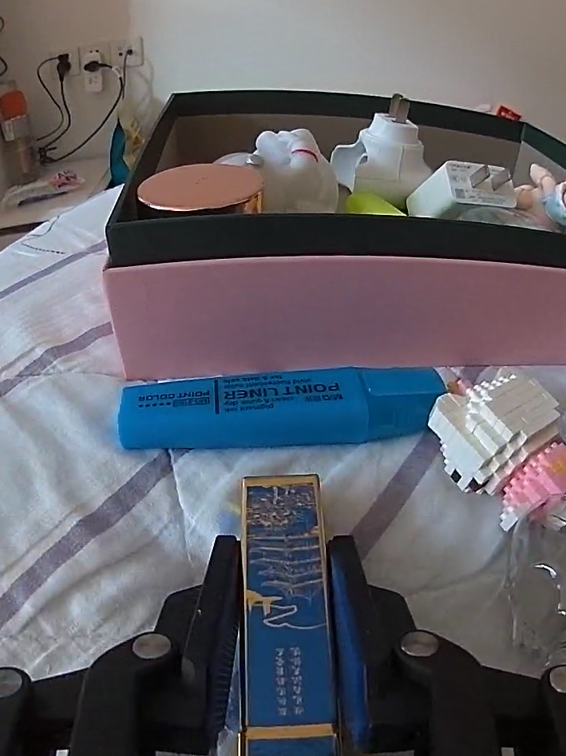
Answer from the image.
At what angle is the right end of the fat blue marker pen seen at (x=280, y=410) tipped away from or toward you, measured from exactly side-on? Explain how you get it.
Ends: right (x=444, y=402); left (x=116, y=420)
Axis, left to right (right, down, forward): x=1.00, y=-0.05, z=0.07
Result: 4 degrees away
